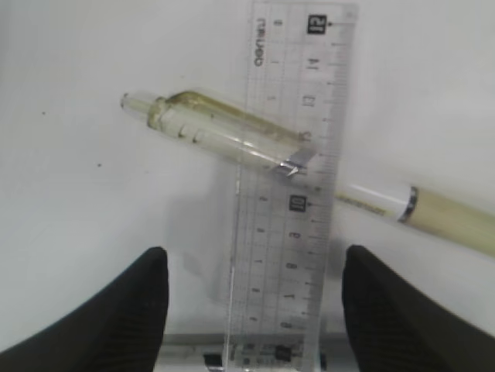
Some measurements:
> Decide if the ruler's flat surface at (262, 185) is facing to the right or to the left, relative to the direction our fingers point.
left
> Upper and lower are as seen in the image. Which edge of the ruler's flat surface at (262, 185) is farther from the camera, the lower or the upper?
lower
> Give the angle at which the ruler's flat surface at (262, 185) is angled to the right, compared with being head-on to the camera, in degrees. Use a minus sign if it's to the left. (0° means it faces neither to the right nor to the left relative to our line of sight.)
-10
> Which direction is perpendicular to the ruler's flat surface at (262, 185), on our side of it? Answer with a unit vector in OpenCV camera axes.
(-0.21, 0.21, -0.96)
